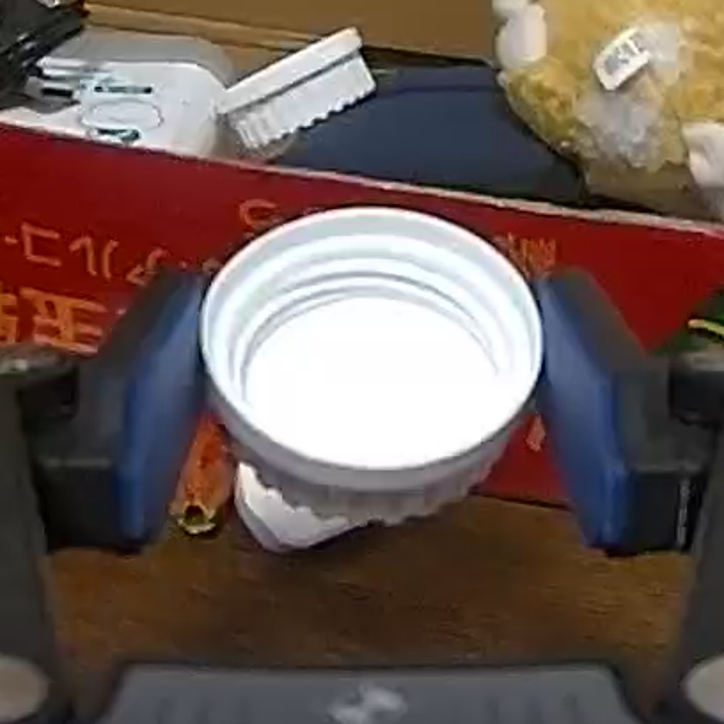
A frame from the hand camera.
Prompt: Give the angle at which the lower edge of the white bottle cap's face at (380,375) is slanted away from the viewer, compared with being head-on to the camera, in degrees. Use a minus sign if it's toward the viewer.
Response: -35

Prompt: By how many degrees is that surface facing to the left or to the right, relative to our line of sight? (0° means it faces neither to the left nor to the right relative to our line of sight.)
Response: 1° left.

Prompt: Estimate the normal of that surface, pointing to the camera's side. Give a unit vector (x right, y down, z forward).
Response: (-0.03, -0.58, -0.82)

